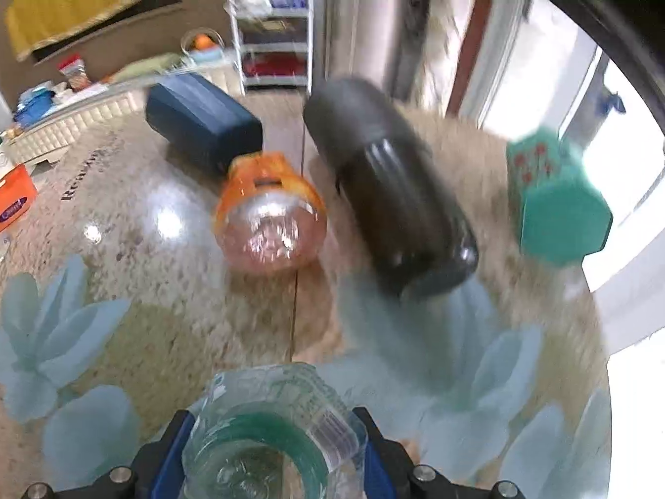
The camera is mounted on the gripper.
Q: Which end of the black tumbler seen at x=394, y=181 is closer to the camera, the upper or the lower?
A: lower
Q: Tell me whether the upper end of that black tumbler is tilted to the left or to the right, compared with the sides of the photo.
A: left
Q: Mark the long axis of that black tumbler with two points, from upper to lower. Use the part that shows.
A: x=330, y=80 and x=442, y=293
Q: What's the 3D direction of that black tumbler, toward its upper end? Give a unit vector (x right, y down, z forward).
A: (-0.28, -0.87, 0.41)
